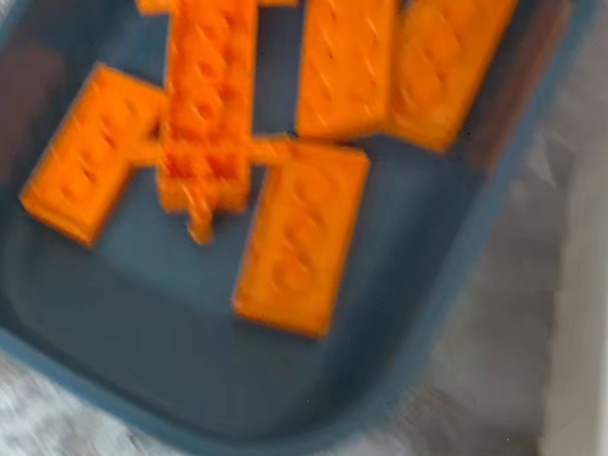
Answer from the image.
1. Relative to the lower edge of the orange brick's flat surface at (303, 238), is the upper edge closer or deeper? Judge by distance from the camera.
Deeper.
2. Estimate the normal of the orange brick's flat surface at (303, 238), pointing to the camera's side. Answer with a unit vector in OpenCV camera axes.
(0.04, -0.38, -0.92)
